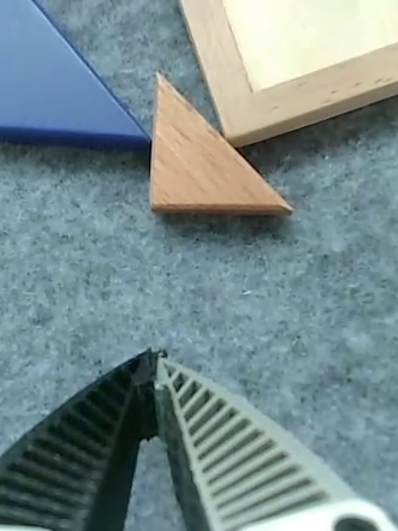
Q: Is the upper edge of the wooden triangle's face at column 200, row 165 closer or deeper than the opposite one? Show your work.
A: Normal (right, down, forward): x=-0.11, y=-0.11, z=-0.99
Result: Deeper
